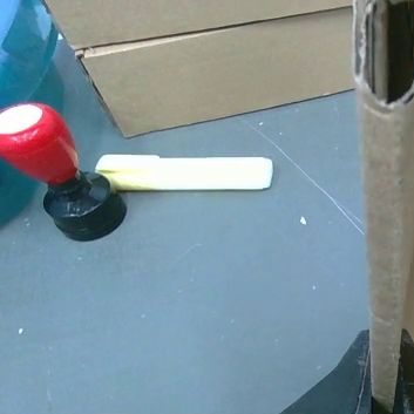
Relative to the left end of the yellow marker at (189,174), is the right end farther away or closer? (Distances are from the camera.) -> Closer
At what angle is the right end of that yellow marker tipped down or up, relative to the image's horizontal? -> 1° down
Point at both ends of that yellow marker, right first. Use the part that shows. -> (272,175) and (95,173)
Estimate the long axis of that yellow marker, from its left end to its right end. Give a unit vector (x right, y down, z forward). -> [0.94, -0.01, -0.34]
